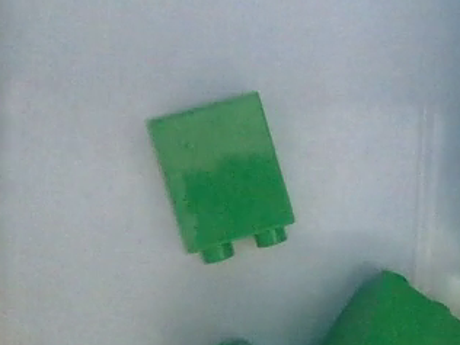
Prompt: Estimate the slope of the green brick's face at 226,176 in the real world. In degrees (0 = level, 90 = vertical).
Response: 1 deg

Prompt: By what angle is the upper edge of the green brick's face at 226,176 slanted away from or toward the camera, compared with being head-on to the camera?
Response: away by 3 deg

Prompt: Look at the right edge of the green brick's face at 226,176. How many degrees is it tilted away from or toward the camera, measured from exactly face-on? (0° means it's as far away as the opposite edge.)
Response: toward by 3 deg

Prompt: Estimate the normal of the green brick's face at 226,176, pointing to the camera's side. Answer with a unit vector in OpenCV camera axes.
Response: x=-0.05, y=-0.06, z=-1.00

